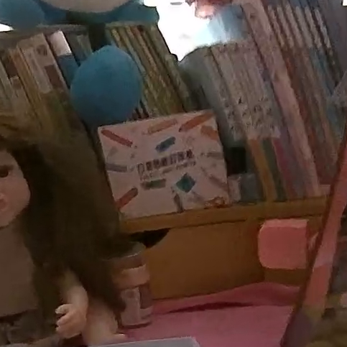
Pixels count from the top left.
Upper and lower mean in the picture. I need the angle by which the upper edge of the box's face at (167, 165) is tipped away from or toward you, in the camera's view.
1° away from me
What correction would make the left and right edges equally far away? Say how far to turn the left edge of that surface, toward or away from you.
turn it 7° away from me
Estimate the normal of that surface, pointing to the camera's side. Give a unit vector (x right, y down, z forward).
[0.13, 0.00, -0.99]
